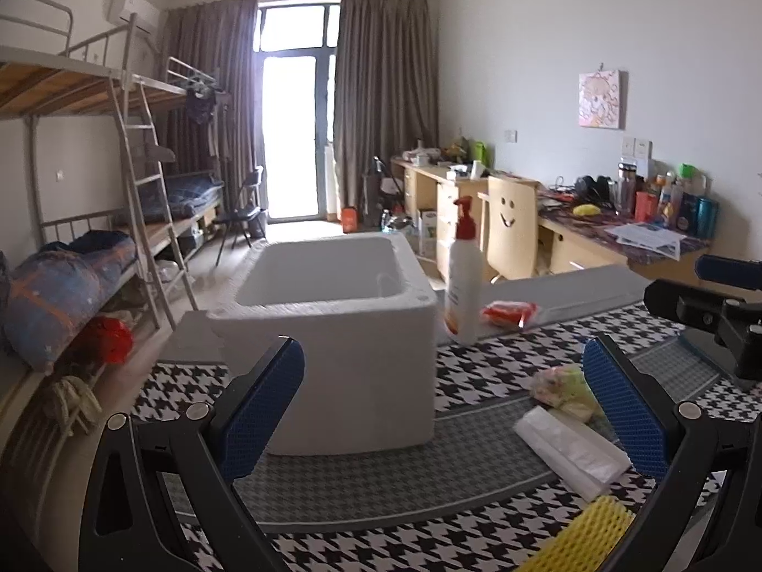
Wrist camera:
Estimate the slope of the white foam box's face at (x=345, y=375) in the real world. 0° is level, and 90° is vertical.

89°

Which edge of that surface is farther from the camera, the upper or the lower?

lower

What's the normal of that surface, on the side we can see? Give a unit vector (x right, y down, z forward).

(0.11, 0.44, -0.89)

